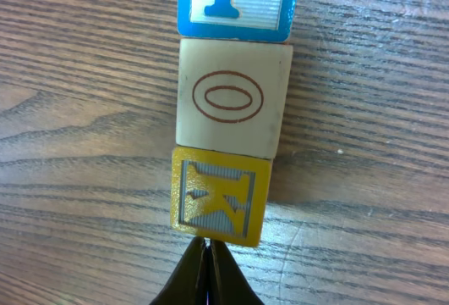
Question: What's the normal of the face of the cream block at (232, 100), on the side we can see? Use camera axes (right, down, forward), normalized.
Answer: x=-0.15, y=0.34, z=-0.93

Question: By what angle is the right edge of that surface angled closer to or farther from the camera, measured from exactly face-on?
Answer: 7 degrees closer

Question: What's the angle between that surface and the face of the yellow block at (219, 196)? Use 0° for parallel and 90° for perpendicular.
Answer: 3 degrees

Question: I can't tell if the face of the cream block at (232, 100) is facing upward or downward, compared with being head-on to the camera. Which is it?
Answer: down

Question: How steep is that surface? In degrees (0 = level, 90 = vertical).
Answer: 4 degrees

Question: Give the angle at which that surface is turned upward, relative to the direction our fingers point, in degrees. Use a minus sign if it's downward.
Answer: 4

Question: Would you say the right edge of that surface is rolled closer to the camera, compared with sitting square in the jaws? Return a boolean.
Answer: true

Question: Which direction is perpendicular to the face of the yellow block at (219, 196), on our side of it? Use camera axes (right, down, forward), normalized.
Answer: x=-0.16, y=0.29, z=-0.94

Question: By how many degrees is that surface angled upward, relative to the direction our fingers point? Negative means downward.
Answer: 8

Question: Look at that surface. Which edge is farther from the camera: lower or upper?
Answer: lower

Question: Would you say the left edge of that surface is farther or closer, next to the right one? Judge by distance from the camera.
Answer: farther

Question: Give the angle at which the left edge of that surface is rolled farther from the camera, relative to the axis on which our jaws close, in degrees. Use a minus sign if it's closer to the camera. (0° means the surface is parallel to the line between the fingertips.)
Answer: 13

